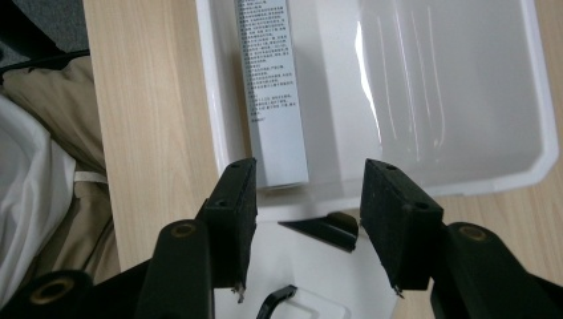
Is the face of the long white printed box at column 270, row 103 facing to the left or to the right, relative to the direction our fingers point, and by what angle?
3° left
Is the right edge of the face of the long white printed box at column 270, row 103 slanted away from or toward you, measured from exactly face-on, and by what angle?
5° toward
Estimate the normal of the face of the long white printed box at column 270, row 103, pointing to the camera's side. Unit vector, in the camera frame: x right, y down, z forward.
[-0.04, -0.03, -1.00]
